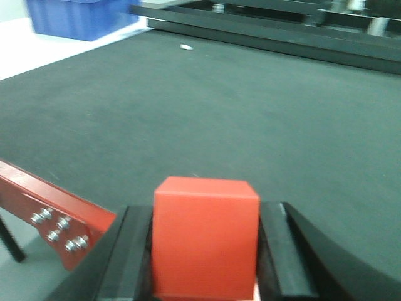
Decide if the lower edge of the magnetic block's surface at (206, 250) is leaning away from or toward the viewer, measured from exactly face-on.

Away

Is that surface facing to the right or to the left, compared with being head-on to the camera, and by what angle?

Right by 4°

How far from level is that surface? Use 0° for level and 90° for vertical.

63°

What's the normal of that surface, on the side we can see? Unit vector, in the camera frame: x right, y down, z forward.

x=0.04, y=0.15, z=-0.99

